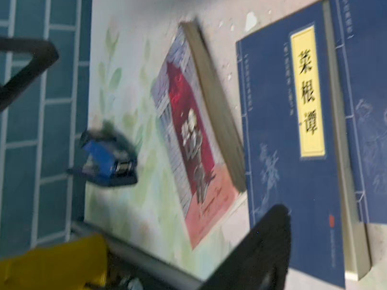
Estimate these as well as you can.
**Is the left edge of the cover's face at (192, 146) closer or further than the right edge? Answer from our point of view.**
Further.

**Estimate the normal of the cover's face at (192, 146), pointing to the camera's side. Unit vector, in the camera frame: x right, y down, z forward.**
x=-0.92, y=0.16, z=-0.35

